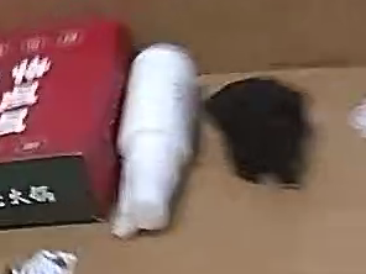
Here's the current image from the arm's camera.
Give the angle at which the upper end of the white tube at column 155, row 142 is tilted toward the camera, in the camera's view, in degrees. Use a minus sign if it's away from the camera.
-42
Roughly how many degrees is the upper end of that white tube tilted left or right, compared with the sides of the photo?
Right by 8°.
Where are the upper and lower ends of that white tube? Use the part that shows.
column 168, row 43 and column 140, row 241
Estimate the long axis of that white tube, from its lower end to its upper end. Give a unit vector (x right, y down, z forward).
x=0.10, y=-0.74, z=0.67
